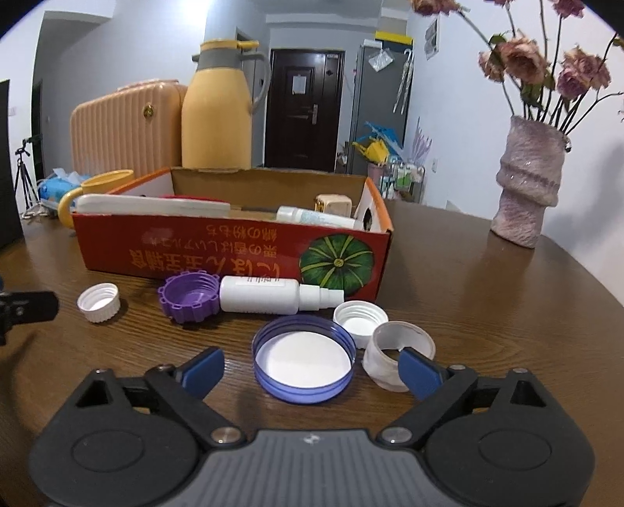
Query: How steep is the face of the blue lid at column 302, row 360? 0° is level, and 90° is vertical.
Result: 1 deg
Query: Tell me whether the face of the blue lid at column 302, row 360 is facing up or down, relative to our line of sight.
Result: up
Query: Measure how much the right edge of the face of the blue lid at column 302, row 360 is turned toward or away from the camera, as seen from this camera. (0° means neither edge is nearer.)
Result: away by 4 deg
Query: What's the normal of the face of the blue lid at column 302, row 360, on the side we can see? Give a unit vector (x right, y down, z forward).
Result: (0.07, -0.90, -0.42)
